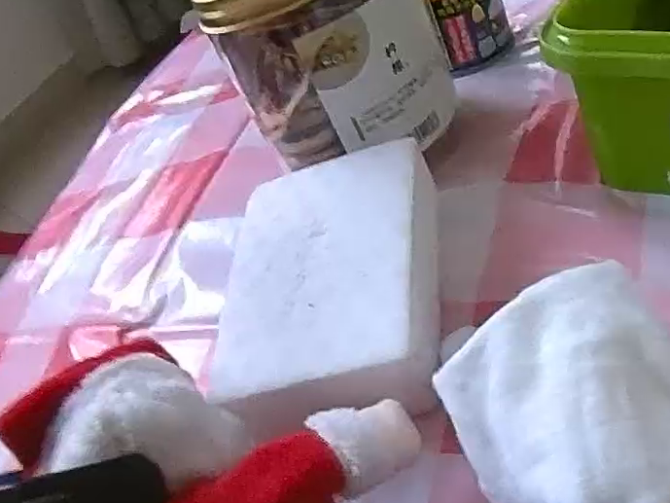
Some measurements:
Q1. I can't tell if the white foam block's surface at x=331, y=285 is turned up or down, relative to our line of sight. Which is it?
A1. up

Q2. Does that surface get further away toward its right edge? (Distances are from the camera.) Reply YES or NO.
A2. NO

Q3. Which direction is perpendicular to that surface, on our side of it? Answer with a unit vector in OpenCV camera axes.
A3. (-0.44, -0.66, -0.61)

